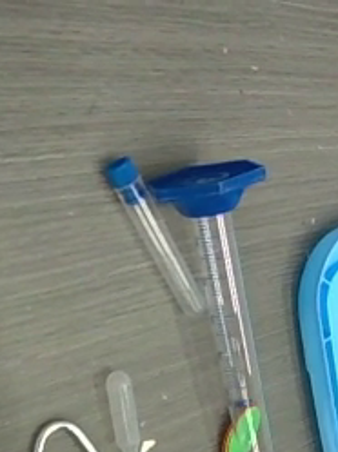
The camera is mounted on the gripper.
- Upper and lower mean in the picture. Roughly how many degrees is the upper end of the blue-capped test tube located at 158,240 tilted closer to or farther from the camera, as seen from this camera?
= 22° closer
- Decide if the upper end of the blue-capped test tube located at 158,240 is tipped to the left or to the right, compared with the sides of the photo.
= left
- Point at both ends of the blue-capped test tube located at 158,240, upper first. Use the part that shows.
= 114,161 and 199,314
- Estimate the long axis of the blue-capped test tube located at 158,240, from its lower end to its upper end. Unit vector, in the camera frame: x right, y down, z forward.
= x=-0.44, y=-0.82, z=-0.37
